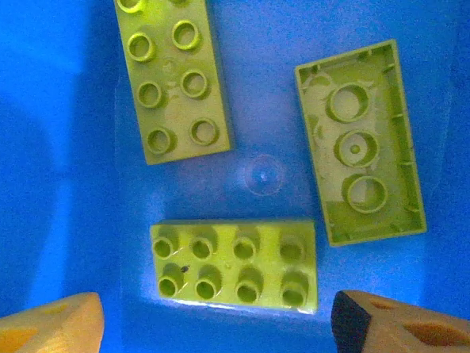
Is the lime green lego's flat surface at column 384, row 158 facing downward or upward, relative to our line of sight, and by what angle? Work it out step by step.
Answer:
Normal (right, down, forward): x=-0.11, y=0.07, z=-0.99
Result: 2° down
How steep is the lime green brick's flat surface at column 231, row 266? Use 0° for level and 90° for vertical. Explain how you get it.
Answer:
Normal (right, down, forward): x=-0.17, y=0.08, z=-0.98
Up: x=-0.14, y=0.09, z=-0.99
Result: 1°
